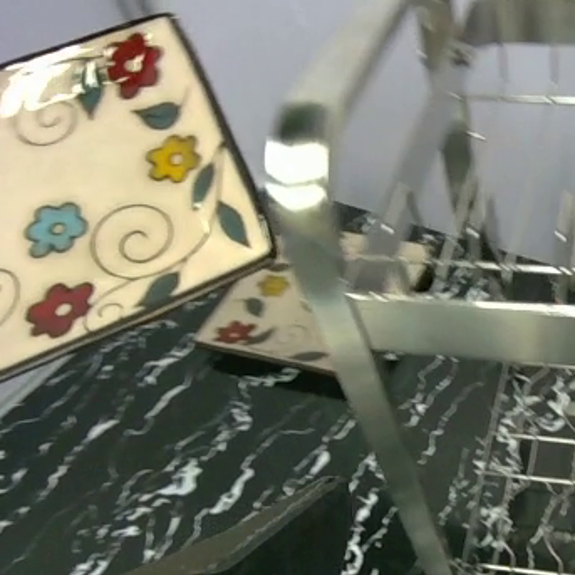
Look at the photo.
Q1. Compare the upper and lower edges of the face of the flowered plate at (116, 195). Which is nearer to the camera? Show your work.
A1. Normal (right, down, forward): (-0.33, -0.35, -0.87)
Result: Lower.

